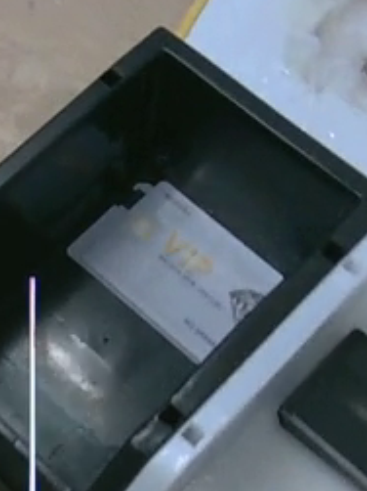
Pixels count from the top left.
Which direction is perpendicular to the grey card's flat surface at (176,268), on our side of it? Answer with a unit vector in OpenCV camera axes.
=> (0.13, -0.48, -0.87)
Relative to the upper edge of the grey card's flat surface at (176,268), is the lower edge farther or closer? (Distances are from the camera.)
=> closer
